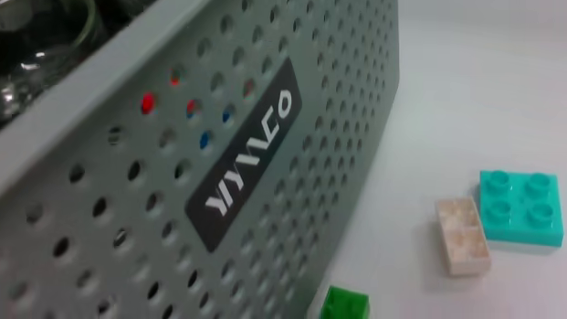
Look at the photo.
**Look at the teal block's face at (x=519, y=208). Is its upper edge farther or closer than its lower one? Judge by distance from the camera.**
Farther.

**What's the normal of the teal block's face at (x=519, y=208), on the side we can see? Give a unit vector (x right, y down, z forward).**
x=-0.20, y=-0.67, z=-0.72

